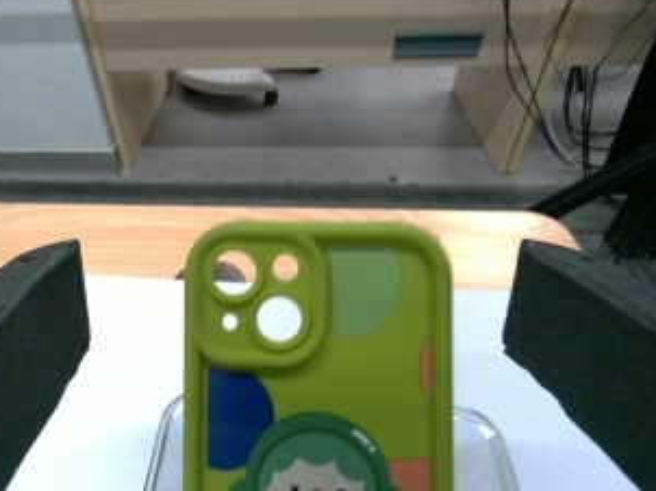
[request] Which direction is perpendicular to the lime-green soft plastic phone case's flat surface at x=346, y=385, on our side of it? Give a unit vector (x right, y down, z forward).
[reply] (0.06, -0.10, -0.99)
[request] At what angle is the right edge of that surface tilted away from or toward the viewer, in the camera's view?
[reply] away by 5°
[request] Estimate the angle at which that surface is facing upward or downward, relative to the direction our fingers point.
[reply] up by 26°
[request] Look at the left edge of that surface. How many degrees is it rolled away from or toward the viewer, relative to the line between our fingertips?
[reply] away by 6°
